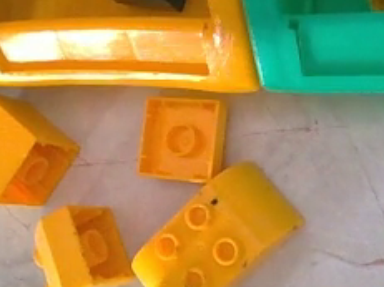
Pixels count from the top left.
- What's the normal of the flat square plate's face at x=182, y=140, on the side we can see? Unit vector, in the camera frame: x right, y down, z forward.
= x=-0.40, y=-0.13, z=-0.91
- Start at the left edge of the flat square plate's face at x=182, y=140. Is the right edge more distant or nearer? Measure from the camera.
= nearer
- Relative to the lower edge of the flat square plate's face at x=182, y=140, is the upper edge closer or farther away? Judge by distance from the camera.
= farther away
